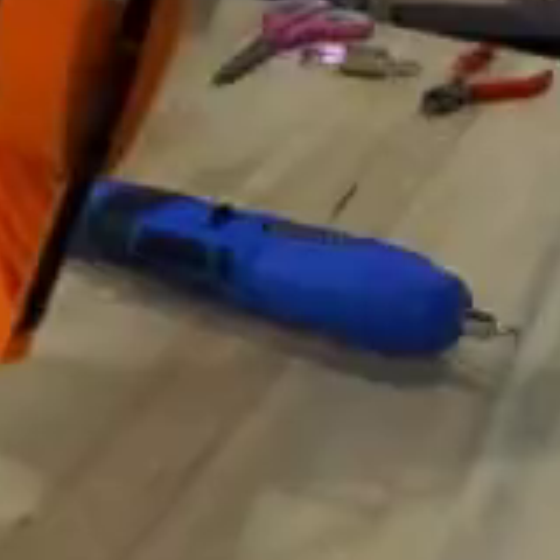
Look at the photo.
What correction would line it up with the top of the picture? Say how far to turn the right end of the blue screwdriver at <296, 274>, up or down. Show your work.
Ends: right <511, 337>; left <83, 212>
Result: turn it up by 16°
